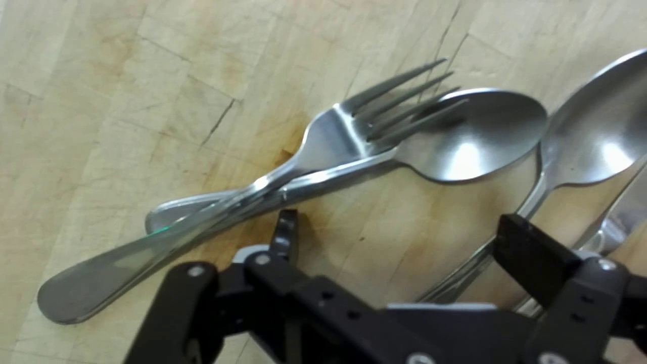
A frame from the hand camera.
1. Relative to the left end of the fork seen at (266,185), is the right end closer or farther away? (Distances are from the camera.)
closer
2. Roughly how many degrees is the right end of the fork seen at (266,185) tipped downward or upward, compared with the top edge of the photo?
30 degrees upward
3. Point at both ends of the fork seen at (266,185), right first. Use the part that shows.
(454,77) and (42,312)
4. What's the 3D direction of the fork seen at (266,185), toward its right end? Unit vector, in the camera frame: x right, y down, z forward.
[0.87, -0.49, -0.09]
